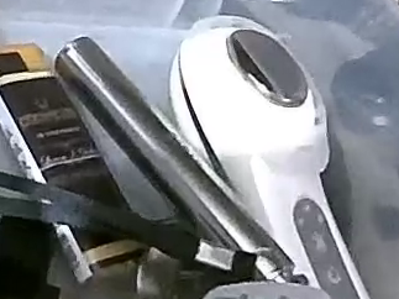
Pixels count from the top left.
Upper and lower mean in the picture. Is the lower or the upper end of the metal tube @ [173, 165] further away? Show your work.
Ends: upper [62, 48]; lower [279, 284]
Axis, lower to upper (right, down, forward): (-0.65, -0.66, 0.37)
Result: Upper
